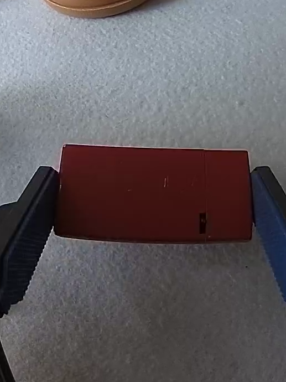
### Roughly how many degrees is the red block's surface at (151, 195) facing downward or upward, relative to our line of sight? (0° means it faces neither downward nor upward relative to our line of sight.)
10 degrees up

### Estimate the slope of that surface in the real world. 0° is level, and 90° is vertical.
5 degrees

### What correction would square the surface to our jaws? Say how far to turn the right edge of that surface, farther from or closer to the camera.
Turn it 1 degree farther from the camera

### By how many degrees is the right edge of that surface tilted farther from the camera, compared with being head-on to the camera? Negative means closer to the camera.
-1

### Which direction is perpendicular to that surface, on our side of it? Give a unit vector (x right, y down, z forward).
(-0.05, -0.19, -0.98)

